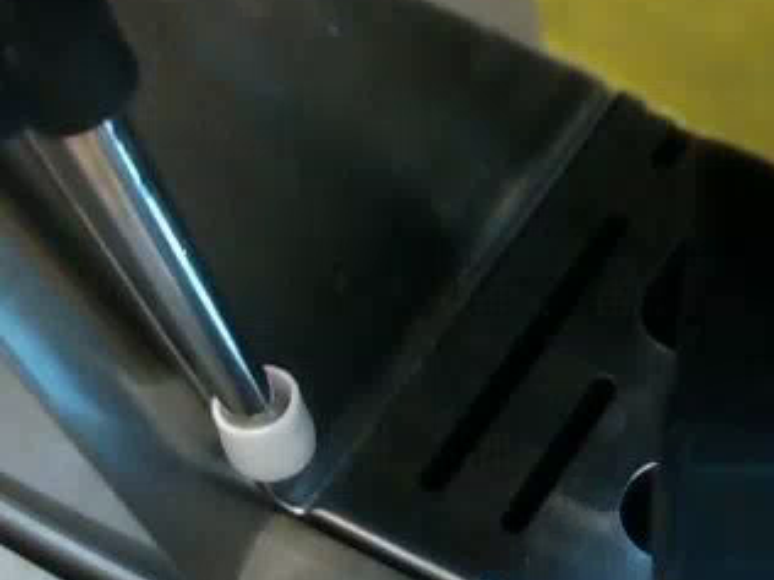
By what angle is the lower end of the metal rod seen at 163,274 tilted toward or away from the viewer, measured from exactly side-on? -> Away by 56°.
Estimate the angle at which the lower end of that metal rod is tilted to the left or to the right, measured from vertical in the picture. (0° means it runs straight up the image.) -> Right by 31°.
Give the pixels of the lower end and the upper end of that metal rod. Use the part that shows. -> 250,420 and 72,120
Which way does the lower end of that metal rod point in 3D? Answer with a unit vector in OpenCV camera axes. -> [0.16, 0.50, 0.85]
